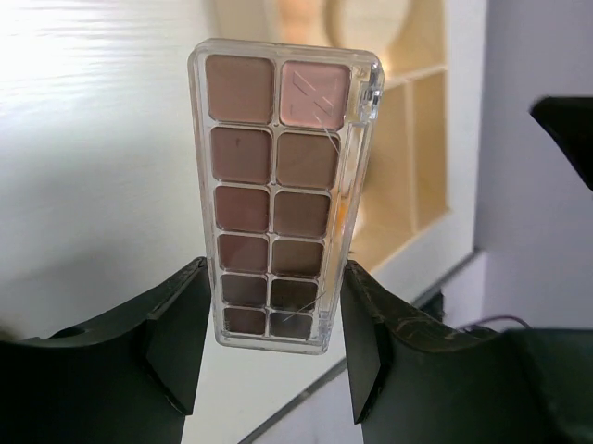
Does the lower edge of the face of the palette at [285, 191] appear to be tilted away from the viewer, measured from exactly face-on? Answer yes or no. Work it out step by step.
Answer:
Normal (right, down, forward): x=-0.04, y=0.54, z=-0.84
Result: yes
